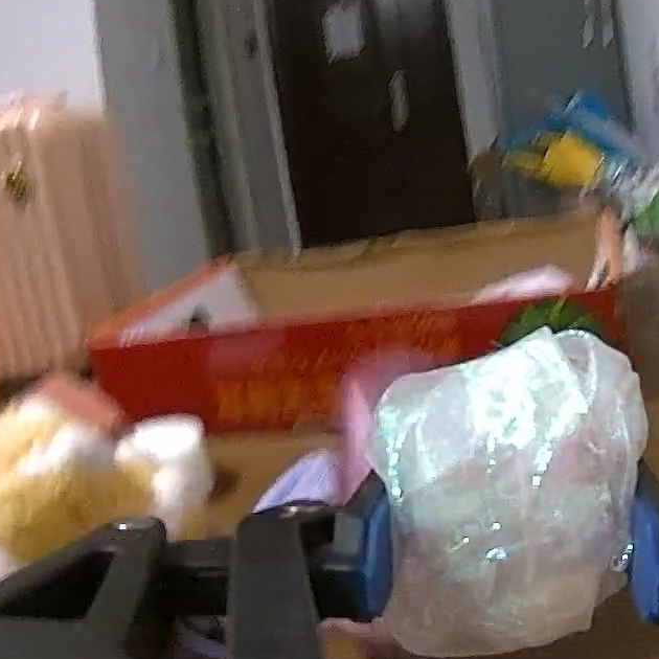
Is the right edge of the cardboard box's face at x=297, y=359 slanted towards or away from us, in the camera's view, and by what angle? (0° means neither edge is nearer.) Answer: Towards us by 21 degrees
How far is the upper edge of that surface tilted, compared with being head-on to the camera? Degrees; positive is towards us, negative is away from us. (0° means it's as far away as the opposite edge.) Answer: 24
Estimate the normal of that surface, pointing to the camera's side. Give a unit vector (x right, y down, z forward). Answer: (-0.30, 0.34, -0.89)
